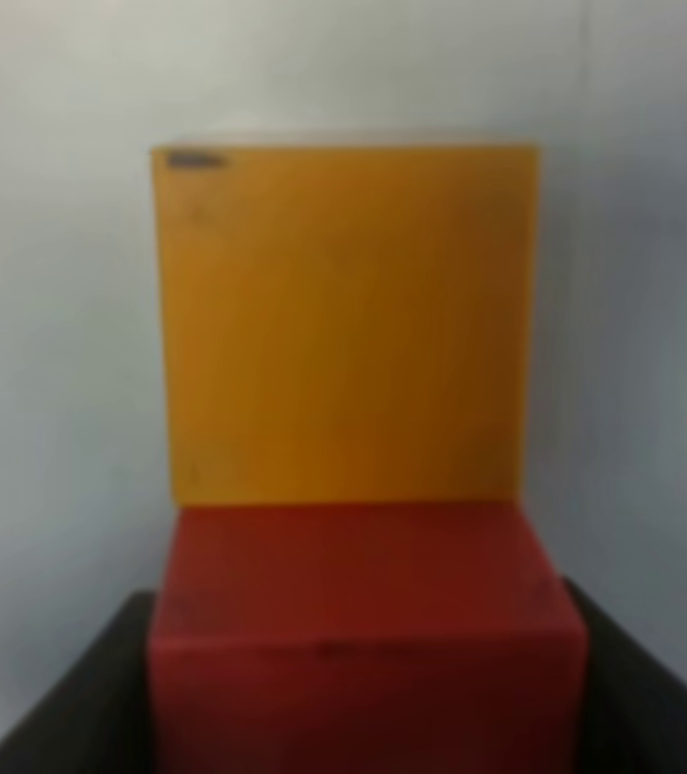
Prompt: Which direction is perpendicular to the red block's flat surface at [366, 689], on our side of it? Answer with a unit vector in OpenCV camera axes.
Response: [0.07, 0.28, -0.96]

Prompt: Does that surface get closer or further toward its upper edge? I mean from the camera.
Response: Closer

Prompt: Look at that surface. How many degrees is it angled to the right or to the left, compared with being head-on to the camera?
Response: 6 deg to the right

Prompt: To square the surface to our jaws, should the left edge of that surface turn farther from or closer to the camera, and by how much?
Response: 0 deg

